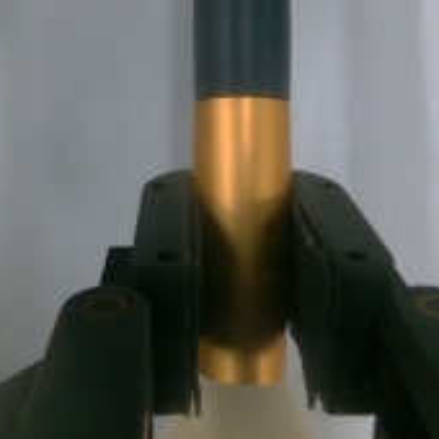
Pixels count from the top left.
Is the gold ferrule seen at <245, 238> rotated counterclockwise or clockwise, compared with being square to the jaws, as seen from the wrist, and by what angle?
Counterclockwise by 1°

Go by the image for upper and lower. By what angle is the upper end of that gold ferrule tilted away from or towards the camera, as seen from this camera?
Towards the camera by 5°

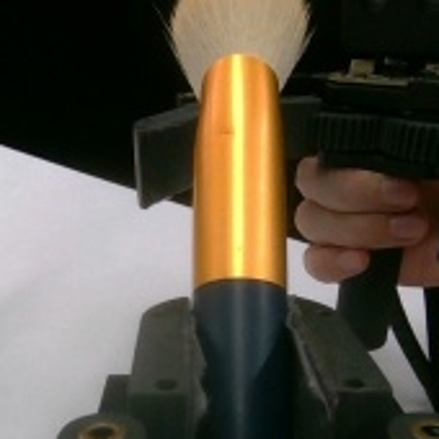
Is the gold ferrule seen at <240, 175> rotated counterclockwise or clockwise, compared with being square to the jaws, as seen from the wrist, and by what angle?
Clockwise by 2°

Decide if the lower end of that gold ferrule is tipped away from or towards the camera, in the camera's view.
Towards the camera

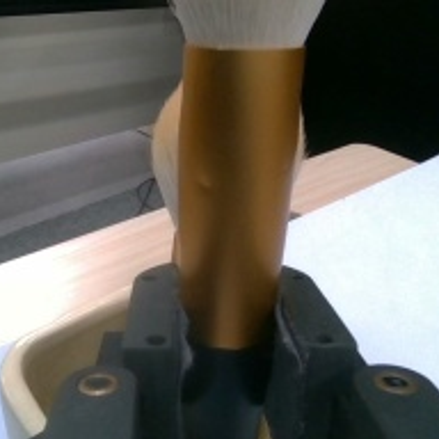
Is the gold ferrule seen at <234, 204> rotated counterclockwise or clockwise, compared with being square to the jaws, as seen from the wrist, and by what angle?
Clockwise by 2°

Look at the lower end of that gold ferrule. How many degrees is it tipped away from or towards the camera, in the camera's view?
Away from the camera by 14°

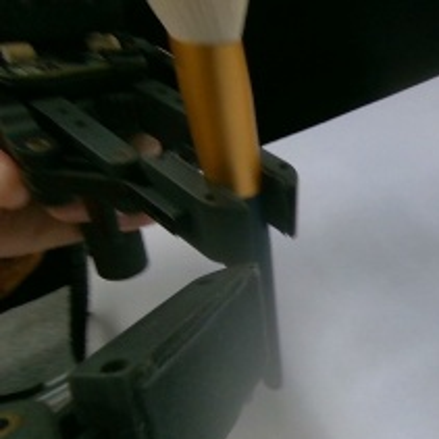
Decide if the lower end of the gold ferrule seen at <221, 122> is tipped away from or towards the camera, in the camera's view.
Away from the camera

